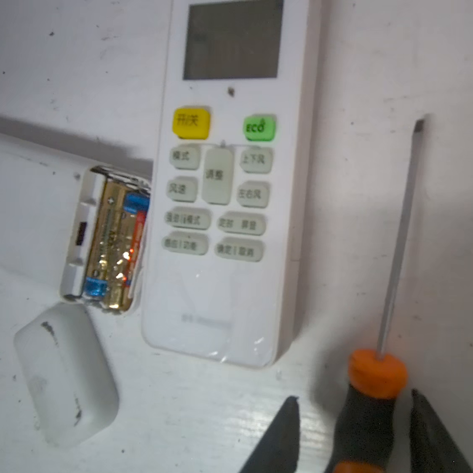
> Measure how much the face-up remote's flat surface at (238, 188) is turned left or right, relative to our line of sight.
36 degrees left
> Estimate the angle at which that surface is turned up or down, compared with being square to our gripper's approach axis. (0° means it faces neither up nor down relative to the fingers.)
28 degrees up
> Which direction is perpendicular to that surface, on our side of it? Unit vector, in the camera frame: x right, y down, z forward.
x=-0.58, y=-0.06, z=-0.81
